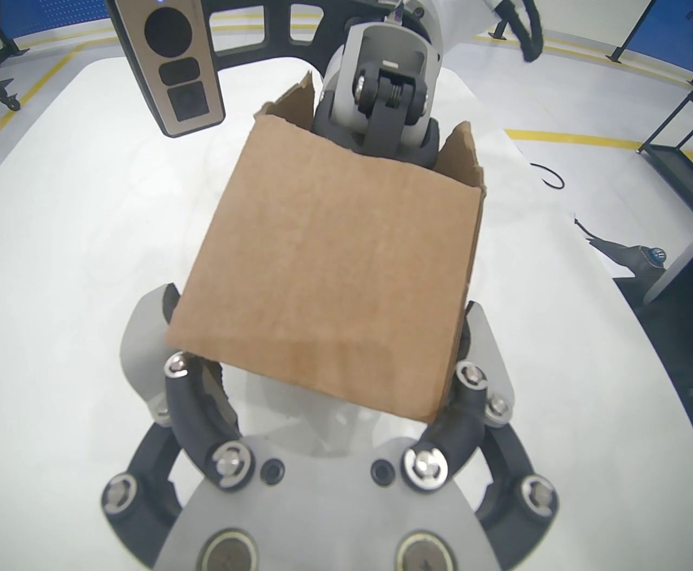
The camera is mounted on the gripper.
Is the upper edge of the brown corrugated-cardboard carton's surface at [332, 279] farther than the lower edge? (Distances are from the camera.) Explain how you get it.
Normal (right, down, forward): [0.12, -0.17, -0.98]
Result: yes
